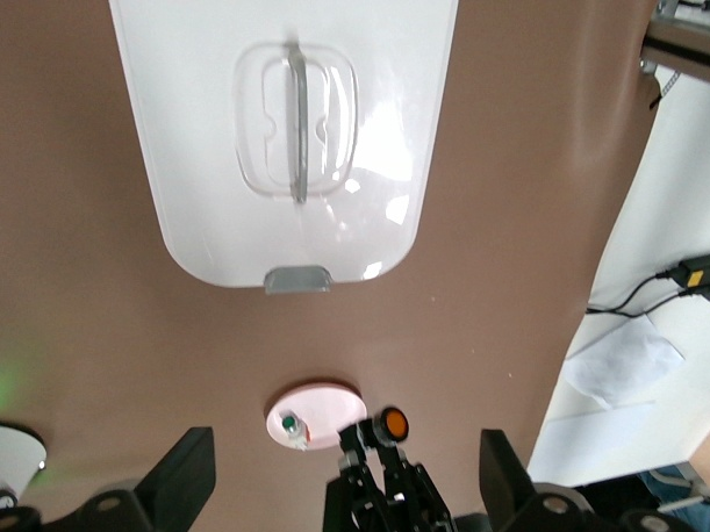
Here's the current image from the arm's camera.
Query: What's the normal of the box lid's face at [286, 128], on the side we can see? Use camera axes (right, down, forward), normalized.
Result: [0.16, 0.58, -0.79]
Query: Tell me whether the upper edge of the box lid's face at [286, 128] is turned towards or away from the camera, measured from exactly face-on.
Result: Towards the camera.
